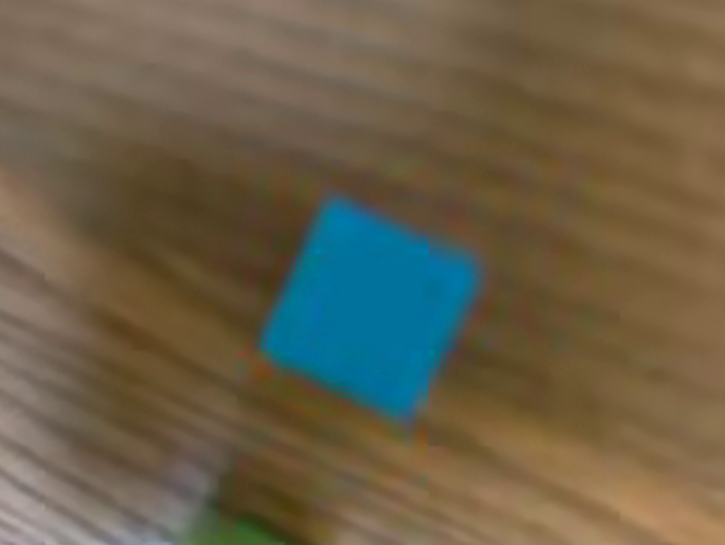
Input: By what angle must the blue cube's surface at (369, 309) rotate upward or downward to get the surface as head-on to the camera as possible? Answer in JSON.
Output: {"turn": "down", "degrees": 5}
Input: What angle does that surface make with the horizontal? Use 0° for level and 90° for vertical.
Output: 5°.
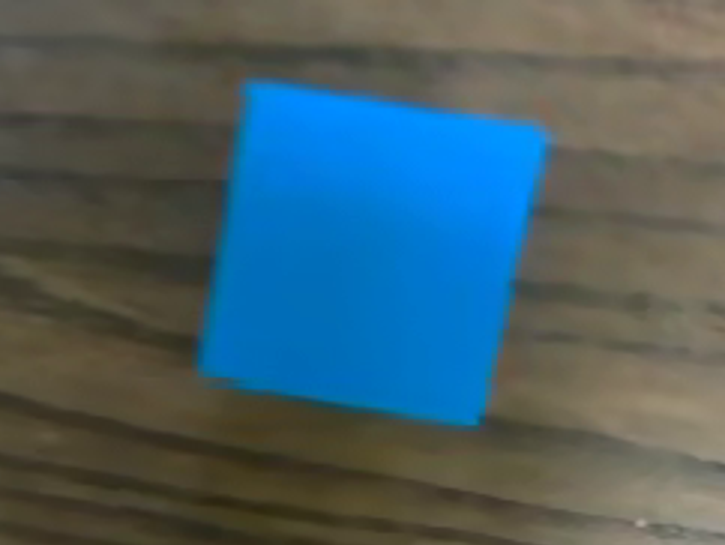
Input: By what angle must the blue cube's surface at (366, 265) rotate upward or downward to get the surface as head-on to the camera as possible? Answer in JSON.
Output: {"turn": "down", "degrees": 4}
